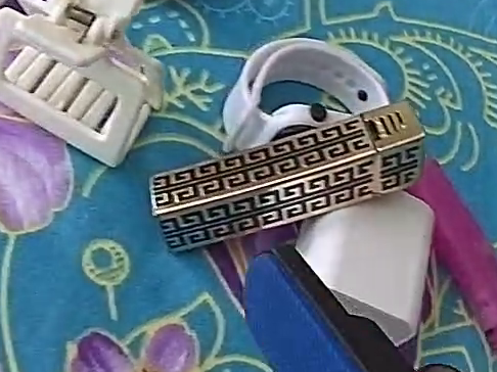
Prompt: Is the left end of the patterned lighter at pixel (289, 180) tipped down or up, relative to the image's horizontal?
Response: Down.

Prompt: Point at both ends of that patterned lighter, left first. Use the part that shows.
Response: (153, 219) and (423, 133)

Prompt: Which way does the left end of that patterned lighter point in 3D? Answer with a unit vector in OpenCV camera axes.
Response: (-0.96, 0.27, -0.02)

